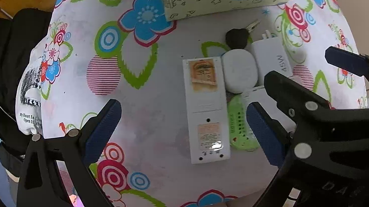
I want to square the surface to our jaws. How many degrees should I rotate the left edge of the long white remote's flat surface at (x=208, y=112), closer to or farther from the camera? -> turn it closer to the camera by 2°
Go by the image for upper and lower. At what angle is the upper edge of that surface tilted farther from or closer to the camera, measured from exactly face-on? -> closer by 3°
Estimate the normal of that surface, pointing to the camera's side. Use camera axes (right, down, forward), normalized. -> x=0.00, y=0.00, z=-1.00
